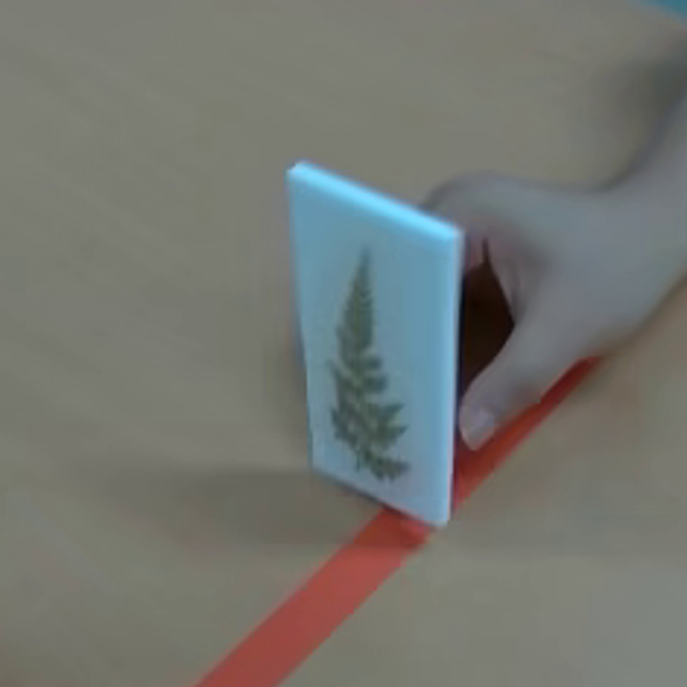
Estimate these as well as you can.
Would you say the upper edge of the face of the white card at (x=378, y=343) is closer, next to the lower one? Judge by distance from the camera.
yep
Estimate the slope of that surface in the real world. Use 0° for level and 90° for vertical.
86°
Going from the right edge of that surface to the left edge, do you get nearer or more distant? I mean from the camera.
more distant
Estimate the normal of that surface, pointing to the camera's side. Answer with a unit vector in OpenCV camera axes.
x=-0.53, y=0.52, z=-0.67
